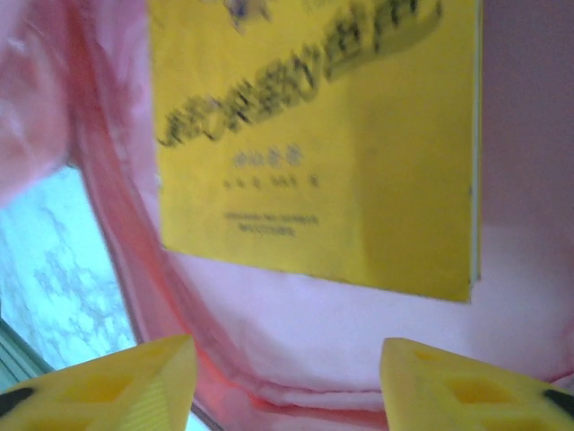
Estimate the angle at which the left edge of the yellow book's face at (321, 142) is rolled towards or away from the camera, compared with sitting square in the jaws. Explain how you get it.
Normal (right, down, forward): x=-0.65, y=0.08, z=-0.76
Line between the fingertips: x=1.00, y=0.00, z=-0.01
Result: 40 degrees away
